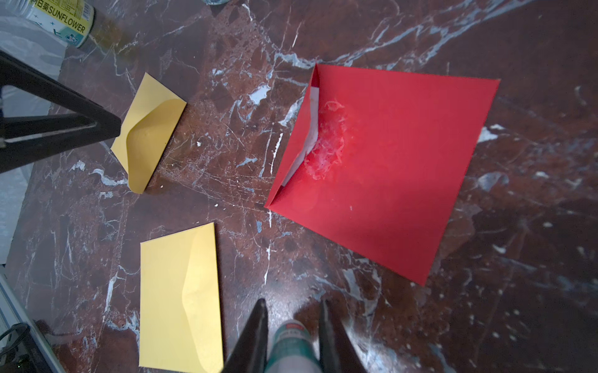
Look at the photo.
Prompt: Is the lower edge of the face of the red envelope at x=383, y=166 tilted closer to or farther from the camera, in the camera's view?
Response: closer

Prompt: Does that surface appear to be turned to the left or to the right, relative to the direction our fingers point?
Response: left

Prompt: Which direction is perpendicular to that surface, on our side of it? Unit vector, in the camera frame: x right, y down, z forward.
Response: x=-0.39, y=-0.16, z=-0.91

